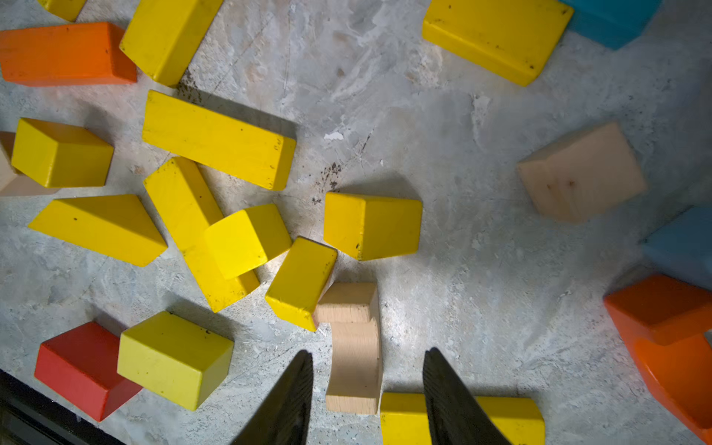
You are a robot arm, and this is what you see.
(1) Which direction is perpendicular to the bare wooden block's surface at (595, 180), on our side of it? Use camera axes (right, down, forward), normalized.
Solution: (-0.09, 0.08, -0.99)
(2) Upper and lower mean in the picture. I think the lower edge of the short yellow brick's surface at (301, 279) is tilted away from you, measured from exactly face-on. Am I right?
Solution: no
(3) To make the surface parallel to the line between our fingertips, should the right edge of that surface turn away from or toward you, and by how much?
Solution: turn it toward me by 4 deg
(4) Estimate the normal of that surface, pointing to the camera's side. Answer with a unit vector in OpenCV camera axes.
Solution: (0.05, -0.50, -0.86)
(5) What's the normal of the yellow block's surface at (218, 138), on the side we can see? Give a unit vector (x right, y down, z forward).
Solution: (-0.18, 0.19, -0.97)
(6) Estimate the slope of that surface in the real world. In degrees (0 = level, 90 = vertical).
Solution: 2 deg
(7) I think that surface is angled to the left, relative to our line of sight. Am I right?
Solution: yes
